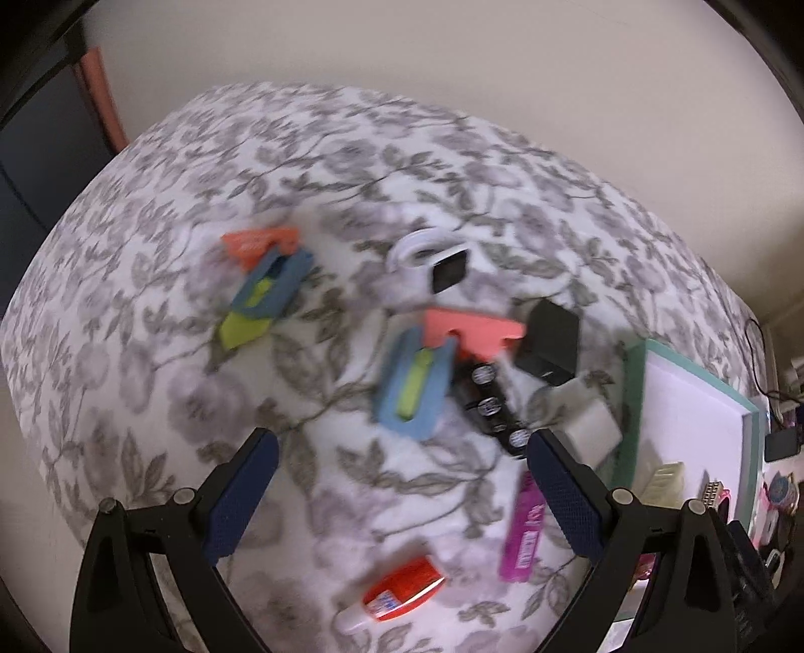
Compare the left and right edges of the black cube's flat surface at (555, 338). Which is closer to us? left
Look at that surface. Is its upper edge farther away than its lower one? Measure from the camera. yes
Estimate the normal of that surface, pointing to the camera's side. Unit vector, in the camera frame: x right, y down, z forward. (0.14, -0.48, -0.87)
